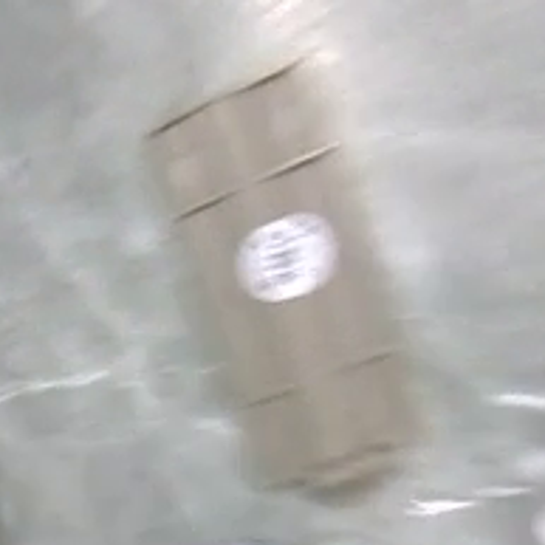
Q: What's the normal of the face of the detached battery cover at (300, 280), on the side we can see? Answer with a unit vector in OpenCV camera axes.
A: [0.05, -0.07, -1.00]
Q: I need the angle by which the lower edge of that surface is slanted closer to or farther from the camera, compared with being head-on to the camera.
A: closer by 4°
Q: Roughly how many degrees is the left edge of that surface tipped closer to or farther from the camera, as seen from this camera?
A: closer by 4°
